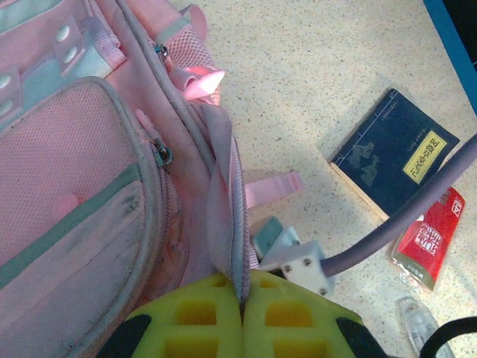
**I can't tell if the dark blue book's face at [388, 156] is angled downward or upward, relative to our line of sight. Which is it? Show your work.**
Normal (right, down, forward): (0.23, -0.27, -0.93)
Result: Upward.

